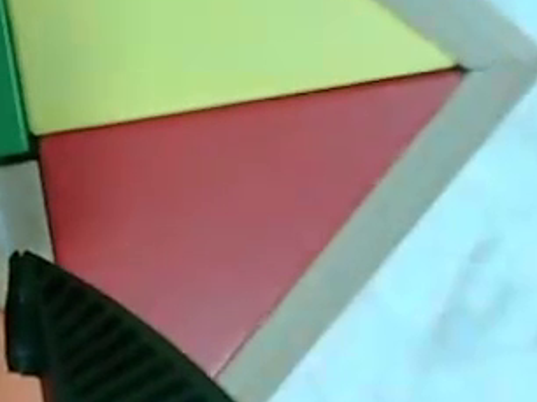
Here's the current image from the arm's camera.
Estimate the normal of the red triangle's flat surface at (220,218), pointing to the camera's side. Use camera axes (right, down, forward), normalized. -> x=0.23, y=0.25, z=-0.94
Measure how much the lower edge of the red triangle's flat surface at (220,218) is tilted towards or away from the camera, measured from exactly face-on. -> 16 deg away.
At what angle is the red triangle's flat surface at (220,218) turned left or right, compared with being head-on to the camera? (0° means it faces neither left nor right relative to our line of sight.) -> 11 deg right.
